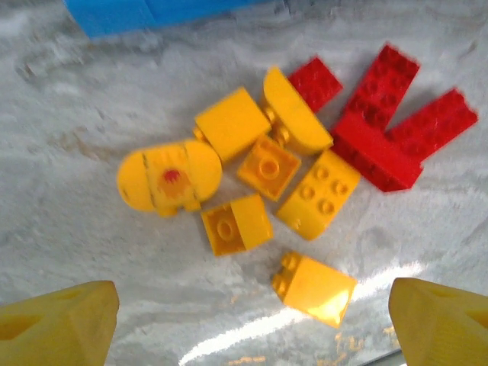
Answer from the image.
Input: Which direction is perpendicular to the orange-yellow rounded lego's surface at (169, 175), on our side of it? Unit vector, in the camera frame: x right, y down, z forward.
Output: (0.08, -0.10, -0.99)
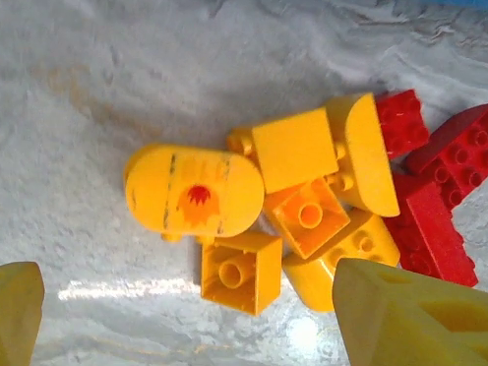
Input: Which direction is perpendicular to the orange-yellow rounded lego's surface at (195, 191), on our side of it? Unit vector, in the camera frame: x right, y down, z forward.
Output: (0.34, 0.14, -0.93)
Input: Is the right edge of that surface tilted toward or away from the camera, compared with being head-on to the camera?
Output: away
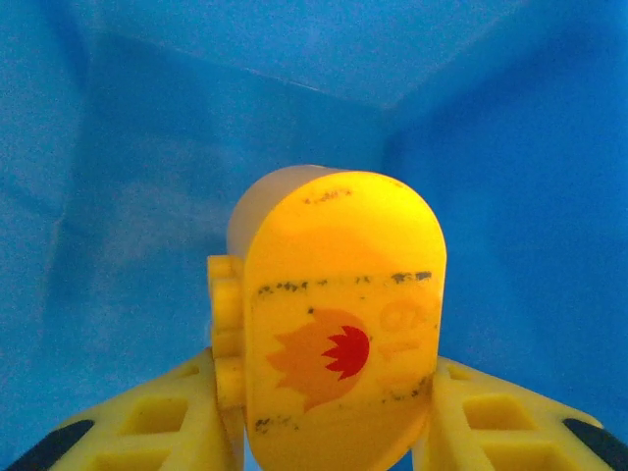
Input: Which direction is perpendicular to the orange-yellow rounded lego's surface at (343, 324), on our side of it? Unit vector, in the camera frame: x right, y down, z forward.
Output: (0.27, 0.16, -0.95)
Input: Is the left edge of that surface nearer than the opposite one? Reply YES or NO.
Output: YES
